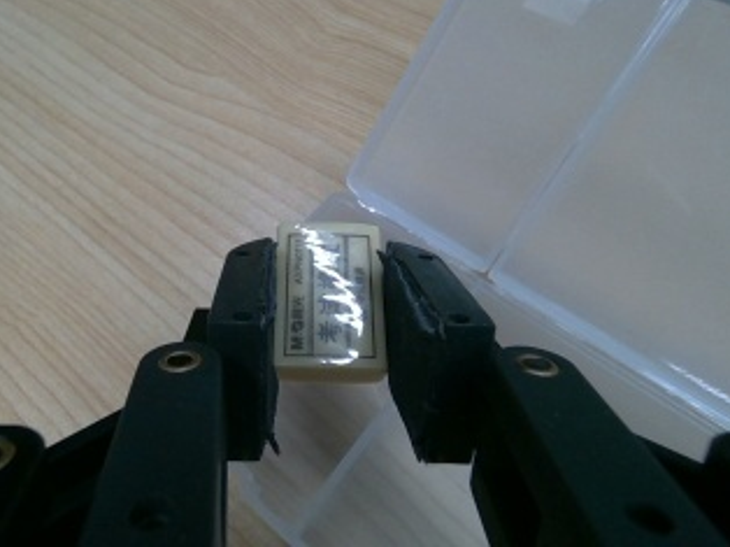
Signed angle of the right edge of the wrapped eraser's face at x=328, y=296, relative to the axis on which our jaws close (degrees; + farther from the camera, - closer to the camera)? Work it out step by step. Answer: Normal (right, down, forward): [0.18, -0.45, -0.87]
Line between the fingertips: [0.99, 0.00, 0.16]
Result: 2
